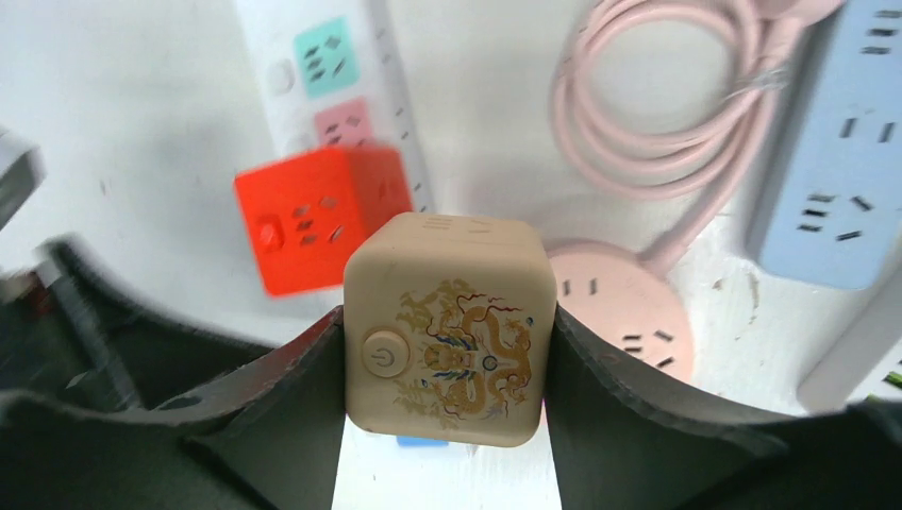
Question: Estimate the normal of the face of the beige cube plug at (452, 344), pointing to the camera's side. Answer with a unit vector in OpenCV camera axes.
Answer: x=-0.08, y=0.21, z=-0.97

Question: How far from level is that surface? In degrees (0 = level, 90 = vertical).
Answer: 14 degrees

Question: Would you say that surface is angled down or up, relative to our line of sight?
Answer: down

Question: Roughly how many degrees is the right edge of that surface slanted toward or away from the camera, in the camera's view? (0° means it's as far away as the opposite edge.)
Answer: toward by 5 degrees

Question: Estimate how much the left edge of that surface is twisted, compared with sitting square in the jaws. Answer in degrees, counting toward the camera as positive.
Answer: -4

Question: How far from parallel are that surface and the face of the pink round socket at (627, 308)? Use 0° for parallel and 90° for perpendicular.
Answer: 14 degrees

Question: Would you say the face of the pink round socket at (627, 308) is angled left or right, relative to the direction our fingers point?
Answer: left

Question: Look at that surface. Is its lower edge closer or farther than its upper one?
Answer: farther

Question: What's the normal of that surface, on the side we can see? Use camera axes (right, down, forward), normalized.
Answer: x=-0.31, y=0.17, z=-0.93

